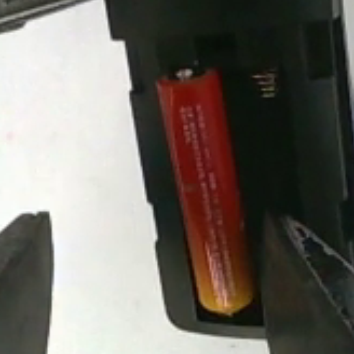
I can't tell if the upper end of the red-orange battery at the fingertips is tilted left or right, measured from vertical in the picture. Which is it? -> left
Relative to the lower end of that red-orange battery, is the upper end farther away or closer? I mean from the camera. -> closer
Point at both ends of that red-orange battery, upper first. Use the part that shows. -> (180, 72) and (233, 314)
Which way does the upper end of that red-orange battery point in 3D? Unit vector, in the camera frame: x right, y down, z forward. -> x=-0.21, y=-0.93, z=-0.29
